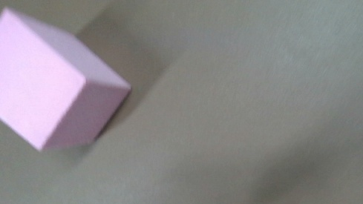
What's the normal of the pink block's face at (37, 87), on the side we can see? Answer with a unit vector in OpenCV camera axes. x=-0.27, y=-0.01, z=-0.96
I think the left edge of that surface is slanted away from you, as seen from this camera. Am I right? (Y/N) Y
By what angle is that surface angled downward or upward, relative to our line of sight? 0 degrees
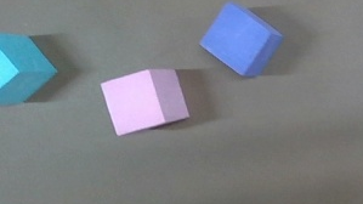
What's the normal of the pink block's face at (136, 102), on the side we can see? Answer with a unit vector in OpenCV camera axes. x=-0.46, y=0.08, z=-0.88
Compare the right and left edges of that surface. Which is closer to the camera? right
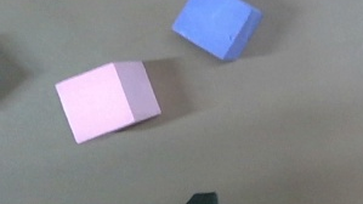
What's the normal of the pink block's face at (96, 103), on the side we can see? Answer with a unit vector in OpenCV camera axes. x=-0.38, y=0.12, z=-0.92
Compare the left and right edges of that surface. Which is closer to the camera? right
